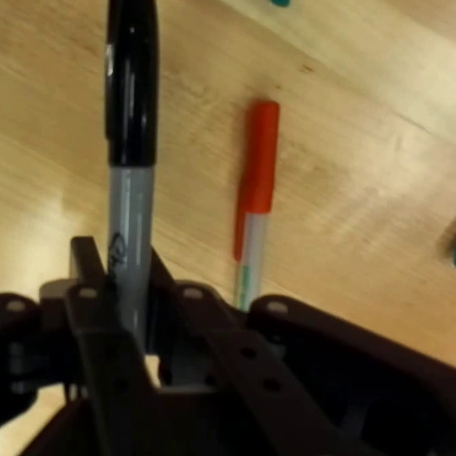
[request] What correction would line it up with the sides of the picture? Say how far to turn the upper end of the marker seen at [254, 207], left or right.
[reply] Turn it 7° left.
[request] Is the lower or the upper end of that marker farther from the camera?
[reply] Lower.
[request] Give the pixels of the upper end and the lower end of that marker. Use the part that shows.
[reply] [267, 101] and [242, 310]
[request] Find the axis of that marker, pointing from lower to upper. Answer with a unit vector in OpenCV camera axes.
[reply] [0.09, -0.91, -0.40]
